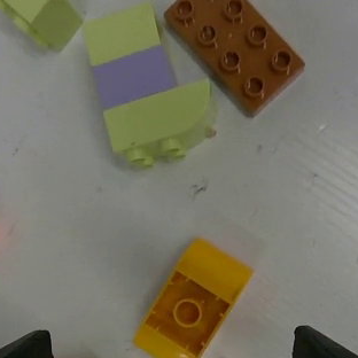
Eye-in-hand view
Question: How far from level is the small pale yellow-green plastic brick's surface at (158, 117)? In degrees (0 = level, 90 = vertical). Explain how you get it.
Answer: Normal (right, down, forward): [-0.16, -0.10, -0.98]
Up: [-0.17, -0.12, -0.98]
Result: 1°

